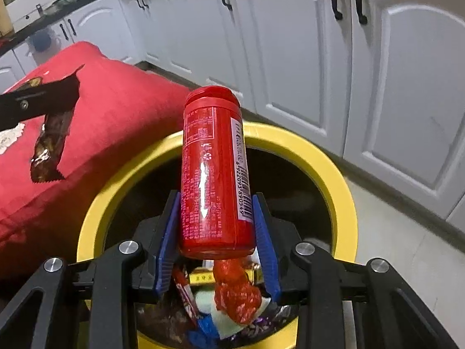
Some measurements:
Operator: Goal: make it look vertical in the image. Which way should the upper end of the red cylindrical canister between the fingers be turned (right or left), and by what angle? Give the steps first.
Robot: Ends: upper (209, 86); lower (221, 259)
Result: Turn it 4° right.
